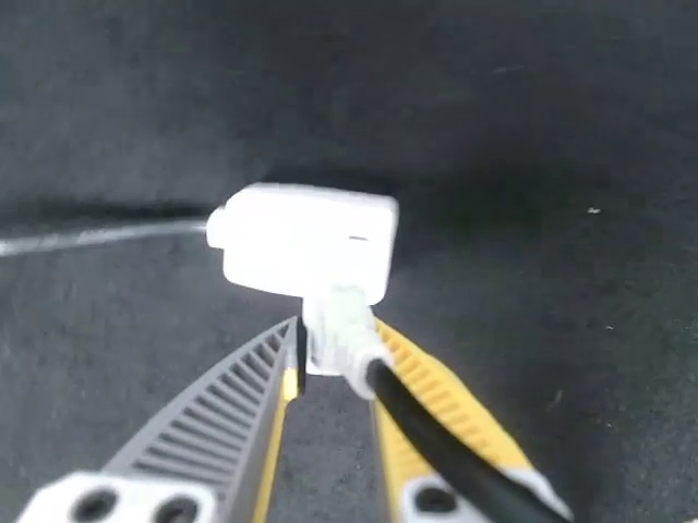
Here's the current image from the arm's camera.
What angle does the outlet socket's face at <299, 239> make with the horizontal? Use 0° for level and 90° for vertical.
11 deg
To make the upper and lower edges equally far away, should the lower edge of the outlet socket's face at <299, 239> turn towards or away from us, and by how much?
turn it towards us by 5 deg
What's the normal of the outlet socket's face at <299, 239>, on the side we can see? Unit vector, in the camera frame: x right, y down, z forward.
(-0.05, 0.13, -0.99)
